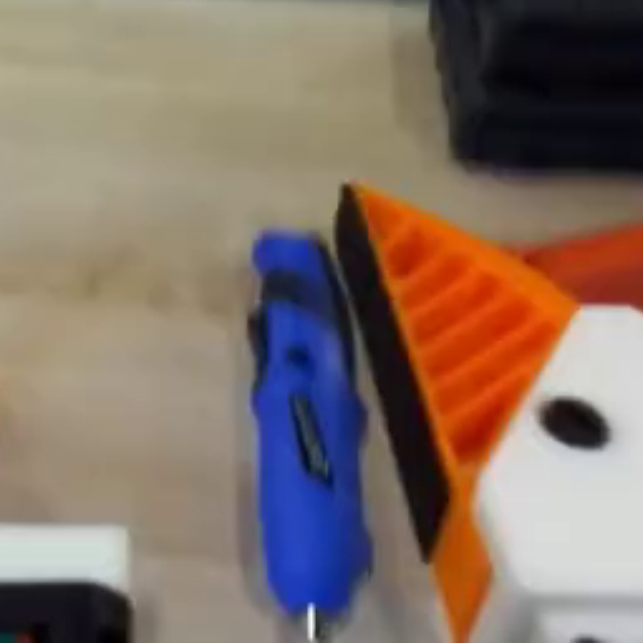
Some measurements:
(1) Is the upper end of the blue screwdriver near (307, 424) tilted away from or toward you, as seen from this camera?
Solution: Away.
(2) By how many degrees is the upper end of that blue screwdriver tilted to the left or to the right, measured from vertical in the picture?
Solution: 4° left.
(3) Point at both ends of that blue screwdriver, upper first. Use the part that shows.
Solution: (294, 231) and (322, 641)
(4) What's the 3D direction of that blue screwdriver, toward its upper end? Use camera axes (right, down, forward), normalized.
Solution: (-0.06, -0.82, 0.57)
